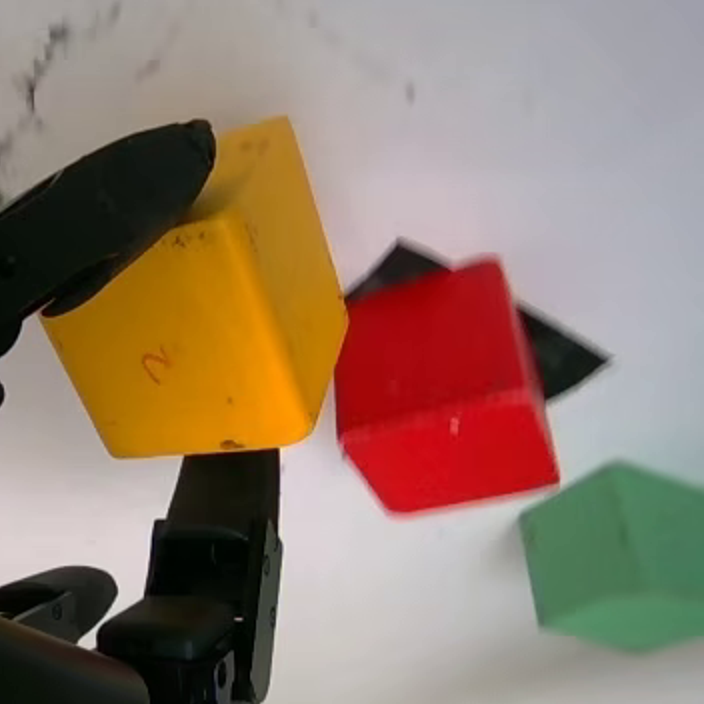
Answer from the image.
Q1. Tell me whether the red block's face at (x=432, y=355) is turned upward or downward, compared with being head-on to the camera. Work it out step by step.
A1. Normal (right, down, forward): x=-0.34, y=-0.63, z=-0.69
Result: Upward

